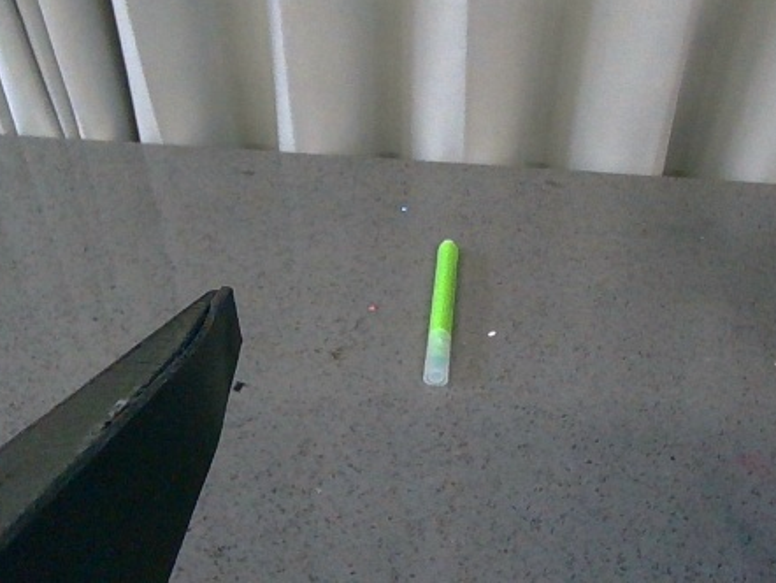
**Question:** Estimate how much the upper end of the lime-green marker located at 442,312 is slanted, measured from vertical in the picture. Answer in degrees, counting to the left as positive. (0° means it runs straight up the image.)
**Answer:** -5

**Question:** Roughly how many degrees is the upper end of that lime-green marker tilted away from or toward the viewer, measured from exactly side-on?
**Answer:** 45° away from the viewer

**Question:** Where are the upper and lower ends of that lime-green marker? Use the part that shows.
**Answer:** 448,241 and 435,385

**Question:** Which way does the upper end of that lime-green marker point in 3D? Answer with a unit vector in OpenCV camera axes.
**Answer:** (0.13, -0.69, 0.71)

